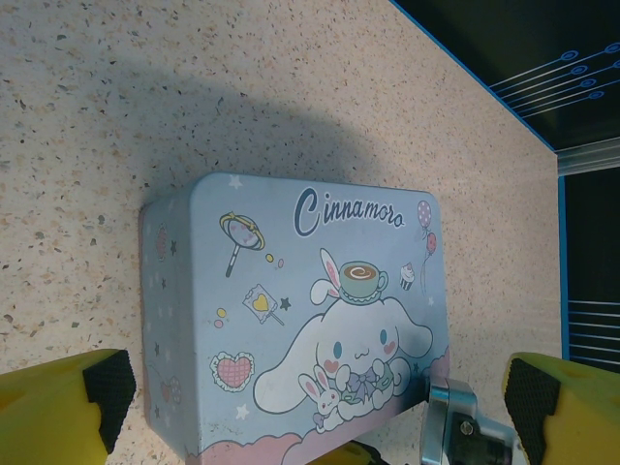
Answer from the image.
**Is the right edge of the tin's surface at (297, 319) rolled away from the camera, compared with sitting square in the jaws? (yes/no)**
yes

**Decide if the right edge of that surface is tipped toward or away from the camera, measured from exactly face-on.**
away from the camera

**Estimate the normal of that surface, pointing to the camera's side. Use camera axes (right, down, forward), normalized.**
x=0.63, y=-0.08, z=-0.77

